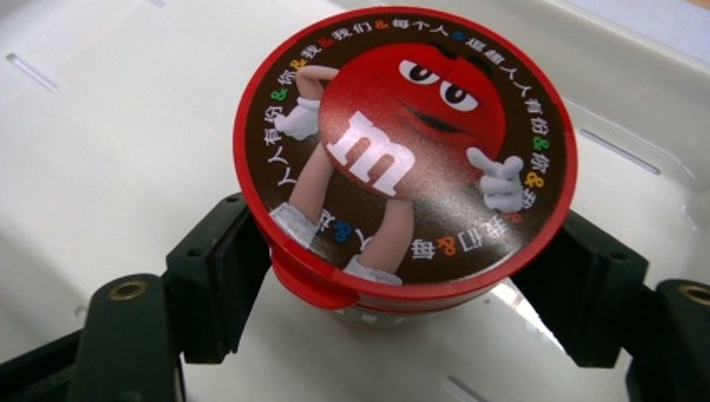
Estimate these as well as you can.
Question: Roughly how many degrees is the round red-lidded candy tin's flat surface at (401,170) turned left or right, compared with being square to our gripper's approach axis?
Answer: Right by 1°

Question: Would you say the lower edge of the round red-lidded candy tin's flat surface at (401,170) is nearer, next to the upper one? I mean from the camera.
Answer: Yes

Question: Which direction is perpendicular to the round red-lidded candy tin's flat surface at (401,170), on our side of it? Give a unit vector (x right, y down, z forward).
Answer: (0.02, -0.35, -0.94)

